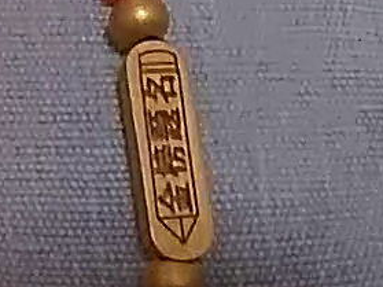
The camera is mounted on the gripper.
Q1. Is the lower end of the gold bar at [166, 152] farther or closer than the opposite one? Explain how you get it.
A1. Ends: lower [182, 262]; upper [149, 41]
Axis, upper to lower (right, down, forward): (0.15, 0.96, -0.21)
Result: closer

